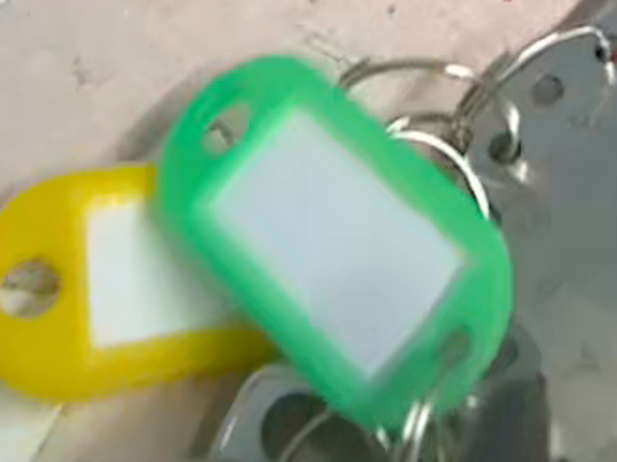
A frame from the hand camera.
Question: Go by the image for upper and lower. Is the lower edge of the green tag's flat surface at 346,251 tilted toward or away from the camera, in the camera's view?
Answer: toward the camera

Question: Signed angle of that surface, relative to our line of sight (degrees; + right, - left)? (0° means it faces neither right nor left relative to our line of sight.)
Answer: -2

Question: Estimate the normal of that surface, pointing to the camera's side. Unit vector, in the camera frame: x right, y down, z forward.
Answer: x=-0.07, y=-0.24, z=-0.97

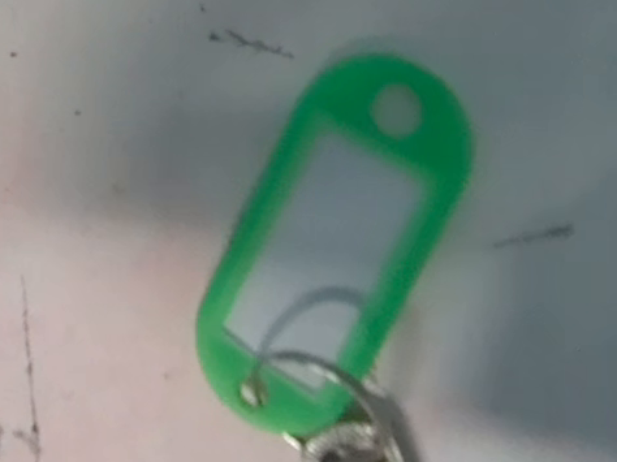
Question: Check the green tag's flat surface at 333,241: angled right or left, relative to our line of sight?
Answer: left

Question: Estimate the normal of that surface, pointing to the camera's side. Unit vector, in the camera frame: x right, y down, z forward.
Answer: x=-0.18, y=0.22, z=-0.96

